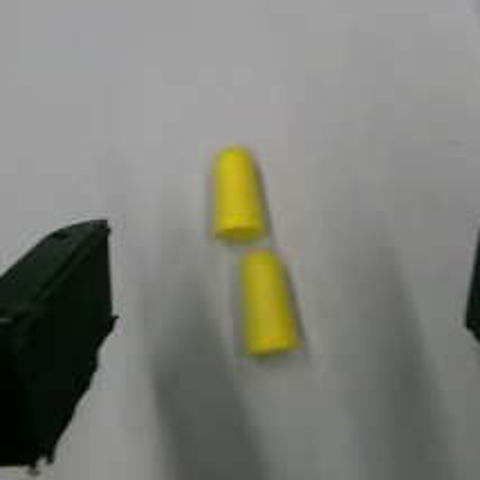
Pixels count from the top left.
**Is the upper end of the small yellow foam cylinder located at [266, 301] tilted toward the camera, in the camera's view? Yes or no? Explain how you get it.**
Ends: upper [258, 251]; lower [274, 354]
Axis, lower to upper (right, down, forward): (-0.13, -0.90, 0.41)
Result: No

